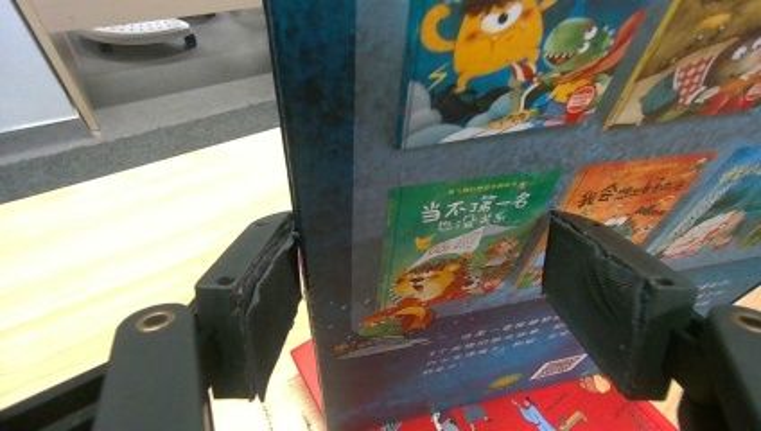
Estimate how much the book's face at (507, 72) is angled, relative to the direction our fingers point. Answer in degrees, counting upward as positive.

-28

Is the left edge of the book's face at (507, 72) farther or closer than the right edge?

closer

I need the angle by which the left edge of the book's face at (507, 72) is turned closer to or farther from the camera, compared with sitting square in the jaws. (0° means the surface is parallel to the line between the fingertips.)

closer by 13°

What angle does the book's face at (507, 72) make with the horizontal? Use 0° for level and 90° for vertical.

86°

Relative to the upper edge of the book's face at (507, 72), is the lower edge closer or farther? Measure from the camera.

farther

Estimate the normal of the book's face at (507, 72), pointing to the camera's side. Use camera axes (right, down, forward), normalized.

x=0.23, y=0.69, z=-0.69

